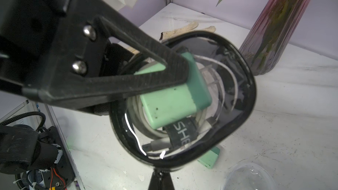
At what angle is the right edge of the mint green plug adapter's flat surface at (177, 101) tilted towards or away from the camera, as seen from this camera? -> 12° away
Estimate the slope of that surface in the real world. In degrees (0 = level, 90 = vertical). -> 27°
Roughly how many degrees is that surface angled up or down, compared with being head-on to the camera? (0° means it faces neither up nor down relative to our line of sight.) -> 7° up
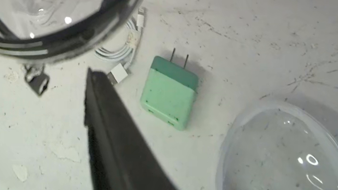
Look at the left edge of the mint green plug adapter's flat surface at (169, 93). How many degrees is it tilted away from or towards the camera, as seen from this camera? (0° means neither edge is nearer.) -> 0°
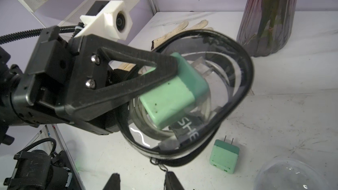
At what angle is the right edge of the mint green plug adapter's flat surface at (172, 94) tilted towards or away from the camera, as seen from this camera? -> 0°
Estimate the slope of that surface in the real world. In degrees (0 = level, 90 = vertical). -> 20°
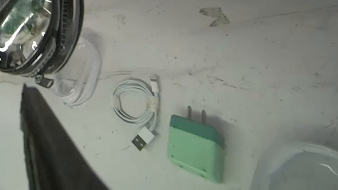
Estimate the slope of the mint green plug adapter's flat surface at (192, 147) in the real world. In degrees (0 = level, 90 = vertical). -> 1°
